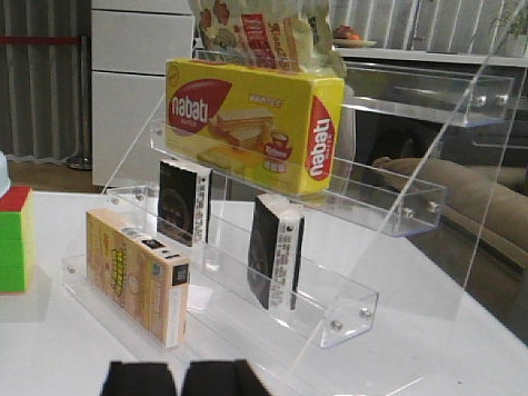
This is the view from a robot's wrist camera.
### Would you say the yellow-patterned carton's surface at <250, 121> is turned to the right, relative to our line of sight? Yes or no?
no

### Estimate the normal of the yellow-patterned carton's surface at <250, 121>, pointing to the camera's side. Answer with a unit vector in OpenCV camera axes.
x=-0.71, y=0.15, z=-0.69

